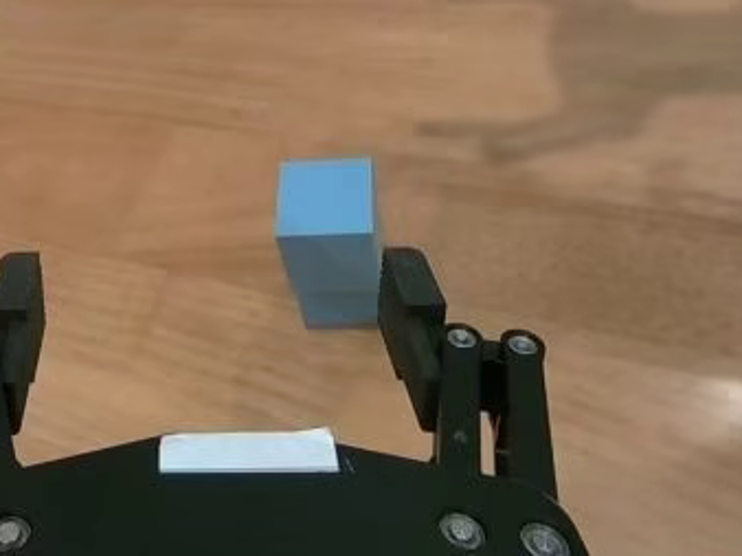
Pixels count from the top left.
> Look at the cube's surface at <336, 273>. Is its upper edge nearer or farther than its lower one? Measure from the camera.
nearer
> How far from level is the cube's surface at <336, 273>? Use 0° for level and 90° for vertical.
85 degrees
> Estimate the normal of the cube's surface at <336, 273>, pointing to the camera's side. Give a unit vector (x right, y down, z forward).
(0.01, 0.88, -0.48)
